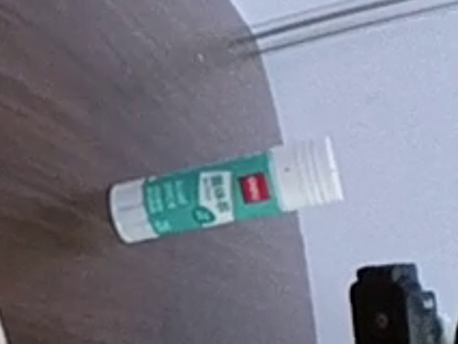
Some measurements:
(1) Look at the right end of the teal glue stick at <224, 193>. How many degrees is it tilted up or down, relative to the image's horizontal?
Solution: 11° up
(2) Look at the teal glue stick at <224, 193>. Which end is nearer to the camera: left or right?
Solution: Right
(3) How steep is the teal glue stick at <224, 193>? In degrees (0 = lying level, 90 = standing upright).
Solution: 88°
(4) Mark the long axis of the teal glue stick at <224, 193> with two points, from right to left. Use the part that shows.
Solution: <337, 172> and <110, 216>
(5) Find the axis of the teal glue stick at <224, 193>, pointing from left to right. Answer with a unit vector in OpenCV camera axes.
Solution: x=0.96, y=-0.21, z=-0.19
